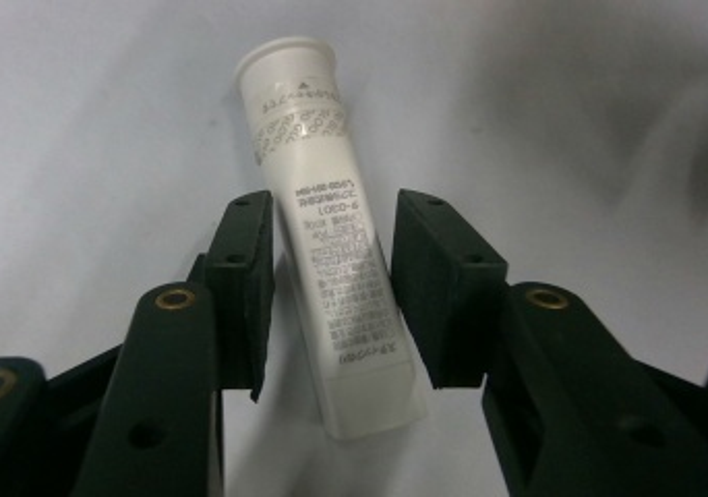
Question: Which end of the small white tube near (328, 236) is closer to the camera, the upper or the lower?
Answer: lower

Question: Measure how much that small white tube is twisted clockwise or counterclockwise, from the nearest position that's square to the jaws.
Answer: 15 degrees counterclockwise

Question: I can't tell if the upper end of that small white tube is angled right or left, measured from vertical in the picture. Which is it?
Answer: left

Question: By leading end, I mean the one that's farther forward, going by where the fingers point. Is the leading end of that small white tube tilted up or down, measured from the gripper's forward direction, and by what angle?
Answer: 60 degrees up

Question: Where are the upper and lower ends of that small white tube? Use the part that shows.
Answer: (281, 38) and (375, 432)

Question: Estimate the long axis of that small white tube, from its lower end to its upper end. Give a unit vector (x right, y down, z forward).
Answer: (-0.24, -0.96, 0.17)

